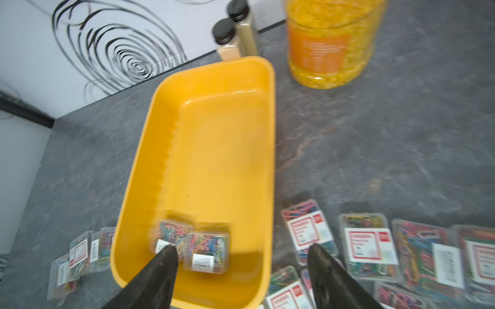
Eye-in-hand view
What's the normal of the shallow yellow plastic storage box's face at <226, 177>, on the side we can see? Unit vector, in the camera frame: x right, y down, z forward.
[-0.28, -0.32, -0.91]
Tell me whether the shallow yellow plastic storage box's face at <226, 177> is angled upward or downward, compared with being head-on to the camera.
Up
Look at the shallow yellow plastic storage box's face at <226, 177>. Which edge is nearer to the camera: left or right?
Right
